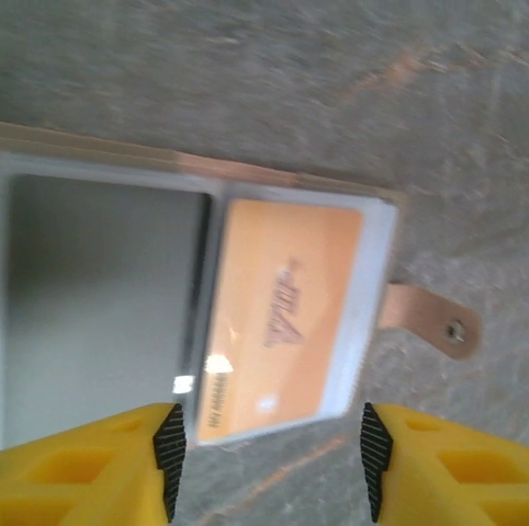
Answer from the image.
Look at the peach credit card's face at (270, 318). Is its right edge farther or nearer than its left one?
Farther.
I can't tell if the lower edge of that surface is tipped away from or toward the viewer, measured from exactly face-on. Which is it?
Away.
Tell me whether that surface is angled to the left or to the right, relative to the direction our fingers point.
Right.
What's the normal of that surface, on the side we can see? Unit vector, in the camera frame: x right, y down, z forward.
(0.53, 0.29, -0.80)
